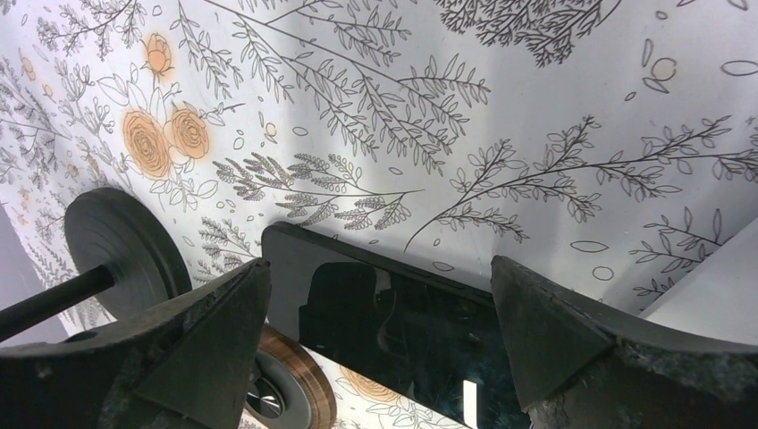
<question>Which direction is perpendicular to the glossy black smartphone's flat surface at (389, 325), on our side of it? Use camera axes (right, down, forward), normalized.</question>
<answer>x=-0.44, y=0.35, z=-0.82</answer>
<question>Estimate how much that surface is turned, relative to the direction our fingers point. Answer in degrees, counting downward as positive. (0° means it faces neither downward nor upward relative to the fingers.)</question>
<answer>-26</answer>
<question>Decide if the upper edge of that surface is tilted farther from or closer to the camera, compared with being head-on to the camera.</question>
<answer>Closer to the camera.</answer>
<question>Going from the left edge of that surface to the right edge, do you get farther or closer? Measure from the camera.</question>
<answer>Closer.</answer>
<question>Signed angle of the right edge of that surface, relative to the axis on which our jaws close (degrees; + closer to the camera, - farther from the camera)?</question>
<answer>25</answer>
